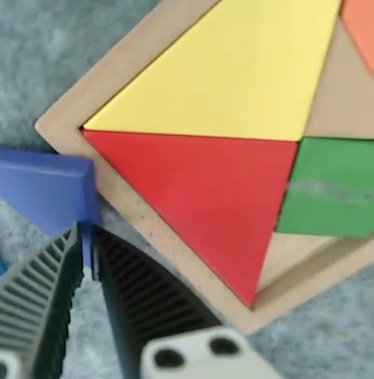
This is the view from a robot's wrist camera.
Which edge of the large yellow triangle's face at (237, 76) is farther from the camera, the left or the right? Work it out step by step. Normal (right, down, forward): (0.15, 0.50, -0.85)
Result: right
